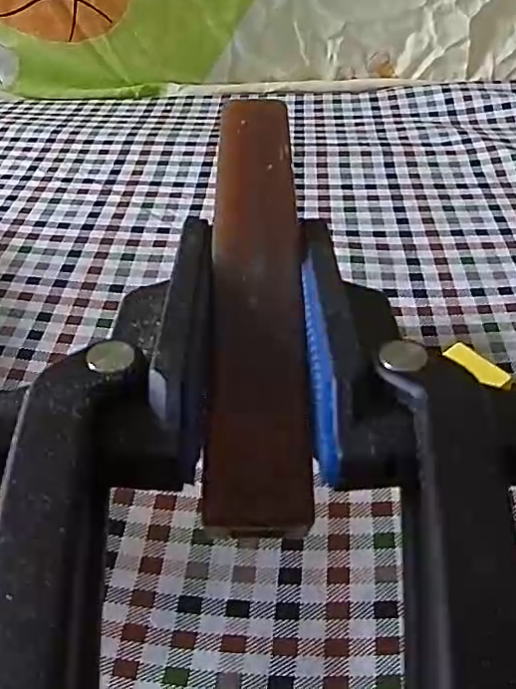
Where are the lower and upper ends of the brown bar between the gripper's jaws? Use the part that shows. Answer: column 259, row 537 and column 255, row 100
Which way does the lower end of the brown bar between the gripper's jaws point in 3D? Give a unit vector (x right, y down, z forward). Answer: x=0.01, y=0.88, z=-0.47
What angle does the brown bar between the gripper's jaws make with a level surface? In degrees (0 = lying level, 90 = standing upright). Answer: 16°
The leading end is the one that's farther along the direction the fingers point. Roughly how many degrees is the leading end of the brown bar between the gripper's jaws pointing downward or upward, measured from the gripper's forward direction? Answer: Up by 22°
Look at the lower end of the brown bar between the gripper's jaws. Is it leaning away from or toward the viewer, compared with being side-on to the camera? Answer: Toward
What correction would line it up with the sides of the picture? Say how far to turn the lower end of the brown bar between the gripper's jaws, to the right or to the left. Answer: Turn it left by 1°
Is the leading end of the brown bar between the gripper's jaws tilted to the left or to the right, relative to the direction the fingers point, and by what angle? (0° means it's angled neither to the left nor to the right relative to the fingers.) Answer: 0°
